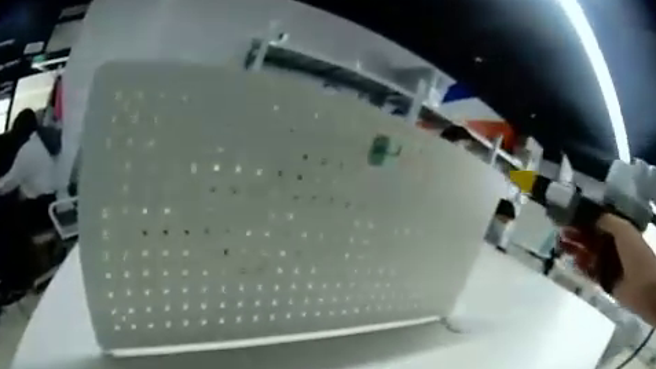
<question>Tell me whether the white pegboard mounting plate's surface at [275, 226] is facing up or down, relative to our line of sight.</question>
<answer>down</answer>
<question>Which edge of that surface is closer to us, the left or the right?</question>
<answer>left</answer>
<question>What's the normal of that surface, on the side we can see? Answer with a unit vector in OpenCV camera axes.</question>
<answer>(0.43, 0.22, -0.87)</answer>
